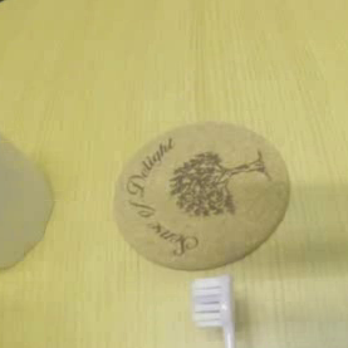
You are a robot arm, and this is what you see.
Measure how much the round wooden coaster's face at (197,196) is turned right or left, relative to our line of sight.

13 deg left

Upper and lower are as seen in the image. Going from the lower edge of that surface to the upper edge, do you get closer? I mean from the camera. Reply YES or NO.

NO

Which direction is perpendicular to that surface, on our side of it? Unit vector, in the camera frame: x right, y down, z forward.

(-0.25, -0.57, -0.78)

